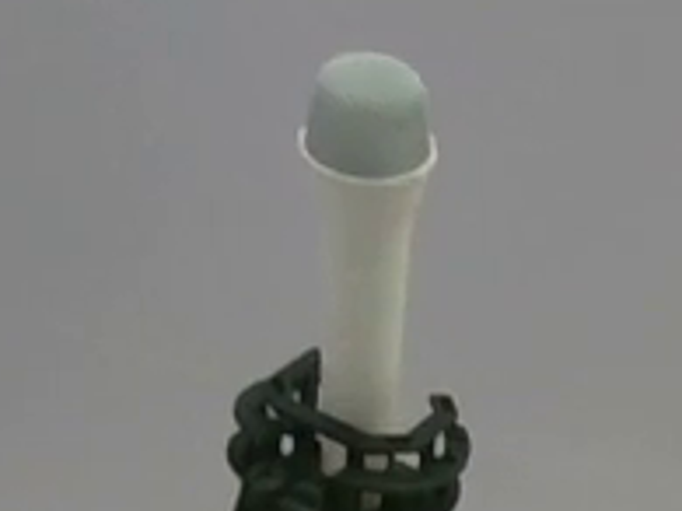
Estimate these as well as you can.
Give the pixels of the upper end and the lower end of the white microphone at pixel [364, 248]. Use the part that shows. [365, 55] and [363, 432]
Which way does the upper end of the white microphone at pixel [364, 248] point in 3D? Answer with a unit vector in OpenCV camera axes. (0.00, -0.76, -0.65)
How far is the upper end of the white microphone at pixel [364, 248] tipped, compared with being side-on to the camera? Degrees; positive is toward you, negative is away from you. 41
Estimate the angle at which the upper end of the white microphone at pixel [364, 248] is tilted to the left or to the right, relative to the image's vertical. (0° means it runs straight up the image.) 0 deg
